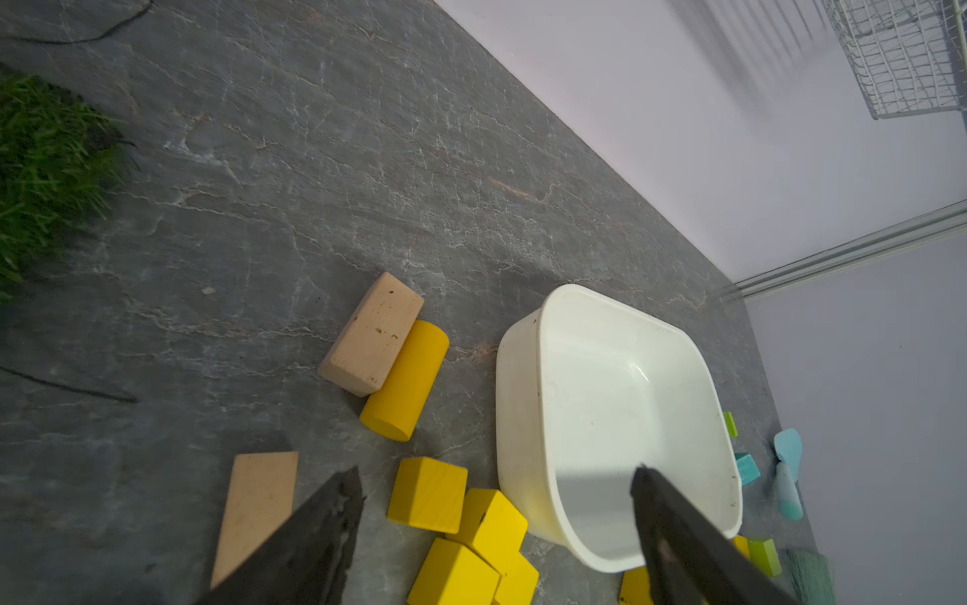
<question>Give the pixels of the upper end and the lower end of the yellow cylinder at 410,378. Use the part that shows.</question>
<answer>437,326 and 381,435</answer>
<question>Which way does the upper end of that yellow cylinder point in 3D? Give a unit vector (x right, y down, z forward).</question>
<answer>[0.34, -0.74, 0.58]</answer>
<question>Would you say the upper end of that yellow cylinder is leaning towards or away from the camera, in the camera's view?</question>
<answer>away</answer>
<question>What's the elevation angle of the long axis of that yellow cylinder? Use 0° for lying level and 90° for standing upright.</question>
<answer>2°</answer>
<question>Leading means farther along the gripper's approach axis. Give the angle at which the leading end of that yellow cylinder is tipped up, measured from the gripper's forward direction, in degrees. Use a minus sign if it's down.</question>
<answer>24</answer>
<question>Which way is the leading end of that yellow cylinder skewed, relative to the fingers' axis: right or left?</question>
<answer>right</answer>
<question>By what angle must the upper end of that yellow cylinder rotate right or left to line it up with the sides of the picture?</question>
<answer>turn it left by 27°</answer>
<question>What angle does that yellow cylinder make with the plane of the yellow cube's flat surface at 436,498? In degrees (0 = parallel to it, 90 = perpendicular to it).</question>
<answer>1°</answer>
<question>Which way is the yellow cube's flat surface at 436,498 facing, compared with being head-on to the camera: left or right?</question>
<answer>right</answer>
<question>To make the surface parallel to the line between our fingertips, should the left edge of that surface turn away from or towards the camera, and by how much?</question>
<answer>turn it away from the camera by 37°</answer>
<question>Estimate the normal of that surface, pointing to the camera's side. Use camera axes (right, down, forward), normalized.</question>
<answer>[0.59, -0.34, -0.74]</answer>
